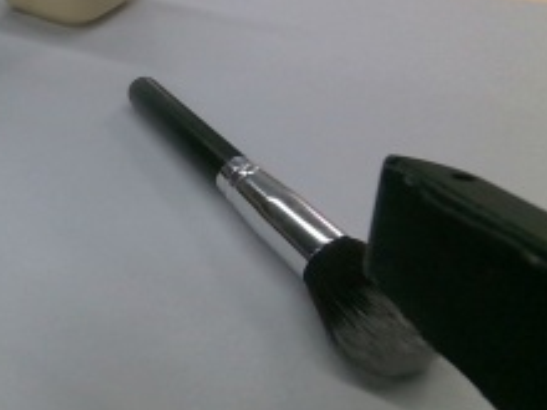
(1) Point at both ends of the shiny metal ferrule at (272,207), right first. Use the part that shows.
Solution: (322,254) and (225,164)
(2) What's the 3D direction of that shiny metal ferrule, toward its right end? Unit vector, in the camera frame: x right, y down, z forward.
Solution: x=0.60, y=0.59, z=-0.54
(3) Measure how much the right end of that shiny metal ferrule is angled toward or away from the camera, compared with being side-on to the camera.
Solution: Toward by 33°
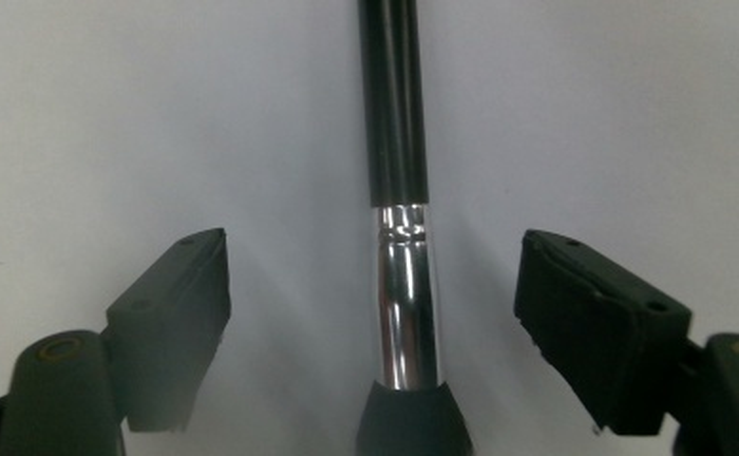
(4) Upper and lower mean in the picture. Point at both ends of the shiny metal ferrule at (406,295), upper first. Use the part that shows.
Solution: (400,206) and (413,390)
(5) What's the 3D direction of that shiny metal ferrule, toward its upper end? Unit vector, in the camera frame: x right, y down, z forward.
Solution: x=-0.07, y=-1.00, z=0.00
